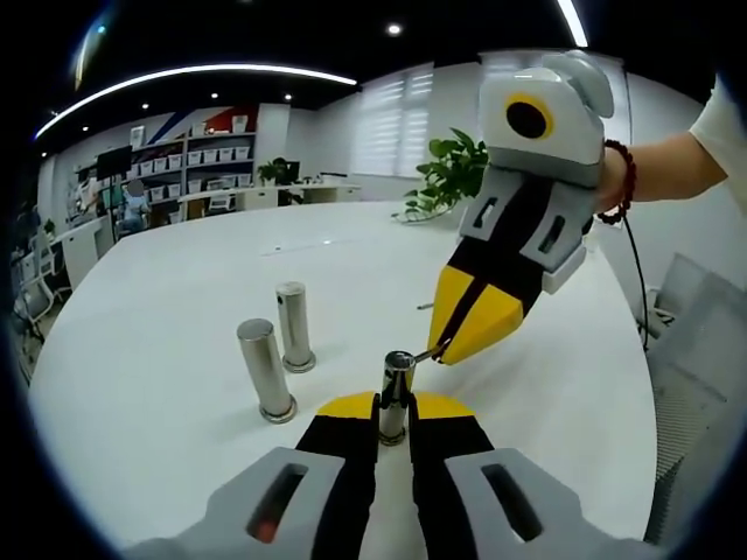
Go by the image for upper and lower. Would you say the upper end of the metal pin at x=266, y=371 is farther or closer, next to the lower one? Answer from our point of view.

closer

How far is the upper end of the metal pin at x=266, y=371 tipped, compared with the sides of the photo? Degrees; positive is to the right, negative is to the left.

-17

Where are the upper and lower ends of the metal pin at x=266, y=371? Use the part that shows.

x=252, y=319 and x=284, y=422

